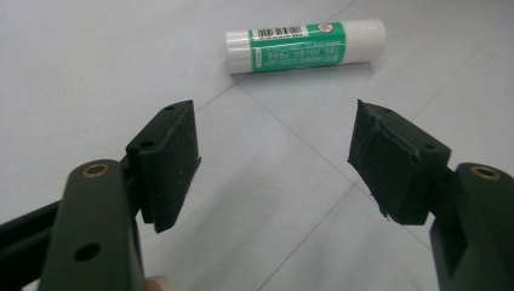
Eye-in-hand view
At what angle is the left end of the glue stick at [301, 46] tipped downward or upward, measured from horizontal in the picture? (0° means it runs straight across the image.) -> down by 7°
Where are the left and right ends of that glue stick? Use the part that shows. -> [226, 56] and [385, 37]
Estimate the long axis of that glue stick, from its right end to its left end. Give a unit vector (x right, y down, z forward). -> [-0.99, 0.14, -0.05]
